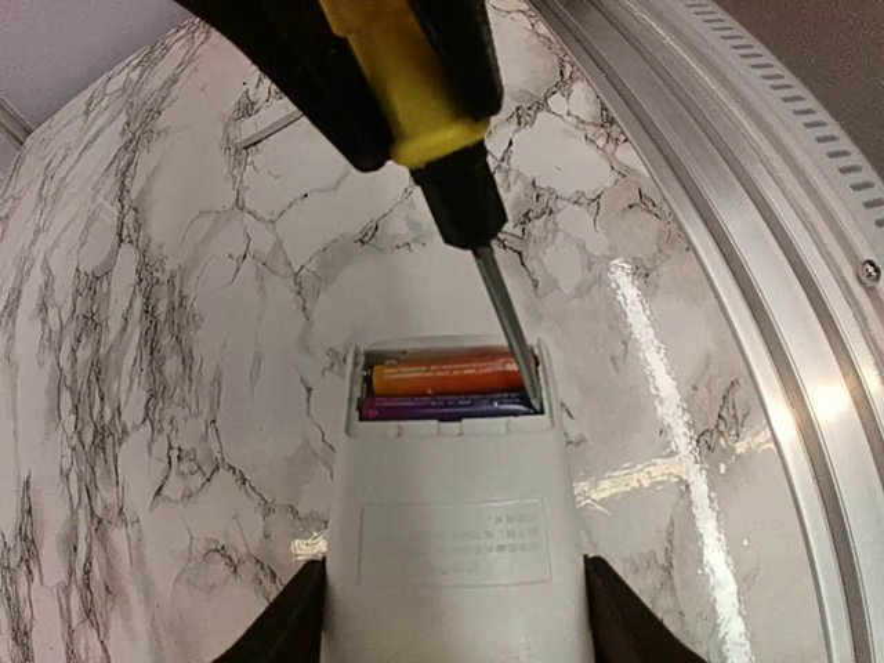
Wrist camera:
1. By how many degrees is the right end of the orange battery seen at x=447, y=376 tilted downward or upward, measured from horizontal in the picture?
4 degrees upward
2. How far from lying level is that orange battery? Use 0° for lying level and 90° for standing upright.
11 degrees
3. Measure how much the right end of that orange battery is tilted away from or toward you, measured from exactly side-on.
2 degrees toward me
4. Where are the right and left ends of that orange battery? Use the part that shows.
x=522, y=371 and x=372, y=381
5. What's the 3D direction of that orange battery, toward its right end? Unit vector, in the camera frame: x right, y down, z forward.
x=1.00, y=-0.07, z=-0.03
